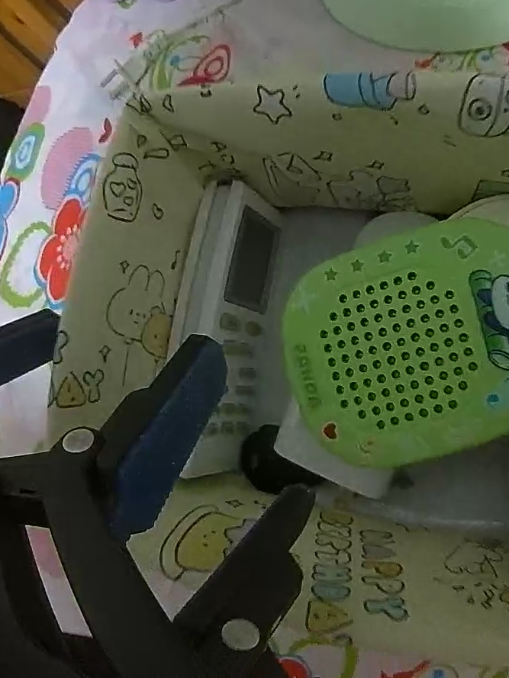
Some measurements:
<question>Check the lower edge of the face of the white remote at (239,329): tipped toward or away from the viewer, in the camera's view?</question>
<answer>Away from the viewer.</answer>
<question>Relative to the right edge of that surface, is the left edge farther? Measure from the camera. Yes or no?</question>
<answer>No.</answer>
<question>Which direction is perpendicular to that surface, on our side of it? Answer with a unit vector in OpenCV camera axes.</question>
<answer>x=0.83, y=0.15, z=-0.54</answer>
